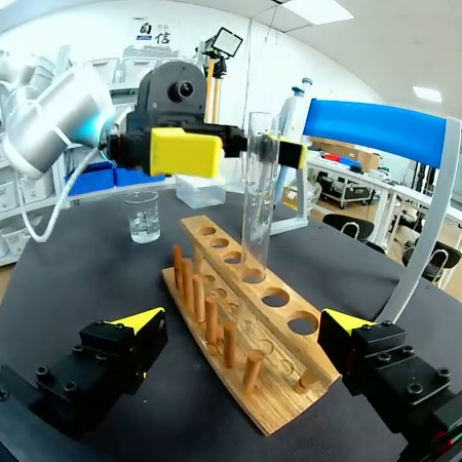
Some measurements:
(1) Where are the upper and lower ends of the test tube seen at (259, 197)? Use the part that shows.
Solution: (266, 113) and (251, 282)
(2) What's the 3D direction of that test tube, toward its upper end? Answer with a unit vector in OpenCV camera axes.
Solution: [0.04, -0.91, -0.42]
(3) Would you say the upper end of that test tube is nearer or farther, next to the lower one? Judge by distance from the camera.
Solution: Nearer
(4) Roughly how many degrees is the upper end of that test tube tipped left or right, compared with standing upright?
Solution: 1 deg left
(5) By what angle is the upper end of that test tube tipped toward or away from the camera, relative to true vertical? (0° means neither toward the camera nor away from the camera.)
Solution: 1 deg away
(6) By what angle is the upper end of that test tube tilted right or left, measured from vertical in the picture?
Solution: 5 deg right
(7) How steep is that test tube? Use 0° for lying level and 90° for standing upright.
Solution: 88 deg
